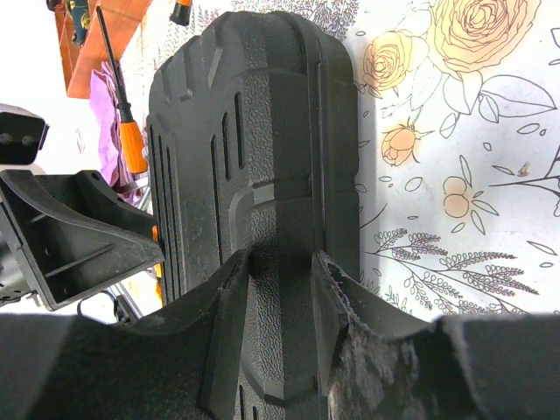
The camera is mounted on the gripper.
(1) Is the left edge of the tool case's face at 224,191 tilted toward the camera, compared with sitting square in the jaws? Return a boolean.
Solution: false
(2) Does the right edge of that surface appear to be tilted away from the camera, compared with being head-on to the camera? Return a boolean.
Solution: false
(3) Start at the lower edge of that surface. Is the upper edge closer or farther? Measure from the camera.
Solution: closer
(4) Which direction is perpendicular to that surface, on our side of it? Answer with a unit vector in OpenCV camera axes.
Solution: x=-0.78, y=0.11, z=-0.61
